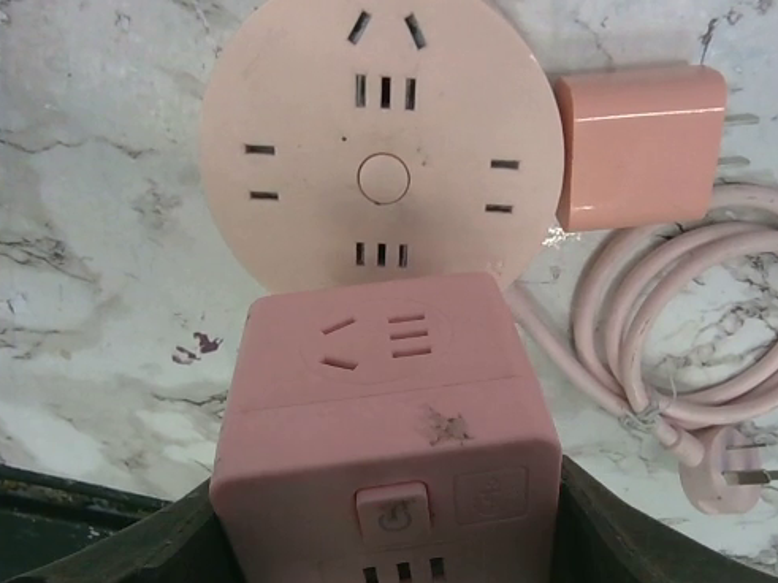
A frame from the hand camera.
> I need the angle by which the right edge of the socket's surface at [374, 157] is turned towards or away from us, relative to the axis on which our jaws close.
2 degrees away
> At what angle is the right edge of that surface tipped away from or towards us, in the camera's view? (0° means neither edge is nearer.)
3 degrees towards
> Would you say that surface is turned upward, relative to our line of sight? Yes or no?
no
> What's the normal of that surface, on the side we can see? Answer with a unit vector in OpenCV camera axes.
(-0.03, 0.48, -0.88)
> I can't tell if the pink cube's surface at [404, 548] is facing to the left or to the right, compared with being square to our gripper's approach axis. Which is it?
right
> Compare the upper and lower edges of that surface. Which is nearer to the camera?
upper
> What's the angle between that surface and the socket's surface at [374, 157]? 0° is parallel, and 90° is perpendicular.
6 degrees
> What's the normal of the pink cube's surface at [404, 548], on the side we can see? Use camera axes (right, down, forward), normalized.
(0.07, 0.45, -0.89)
